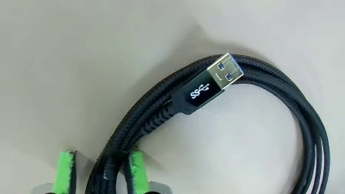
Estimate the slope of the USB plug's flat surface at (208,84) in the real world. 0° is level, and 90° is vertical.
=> 15°
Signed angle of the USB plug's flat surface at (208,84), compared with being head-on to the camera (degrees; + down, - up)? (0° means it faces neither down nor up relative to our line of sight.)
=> 17
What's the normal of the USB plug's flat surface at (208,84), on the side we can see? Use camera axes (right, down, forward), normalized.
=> x=-0.06, y=0.34, z=-0.94
